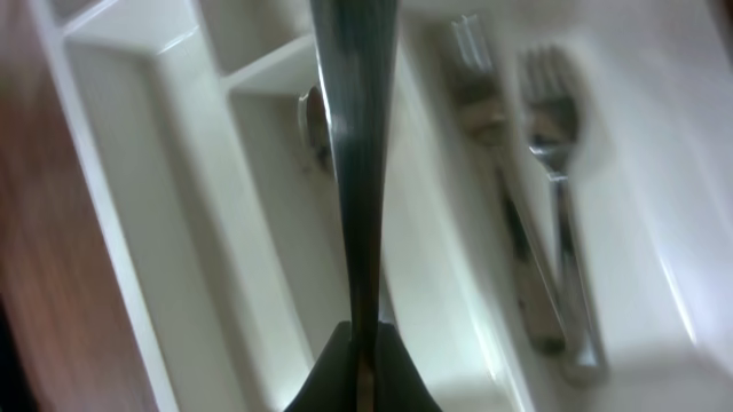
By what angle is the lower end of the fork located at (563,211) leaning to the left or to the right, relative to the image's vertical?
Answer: 7° to the right
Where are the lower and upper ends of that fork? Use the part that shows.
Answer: (585,384) and (542,48)
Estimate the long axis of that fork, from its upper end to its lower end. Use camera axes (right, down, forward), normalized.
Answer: (0.14, 0.99, 0.02)
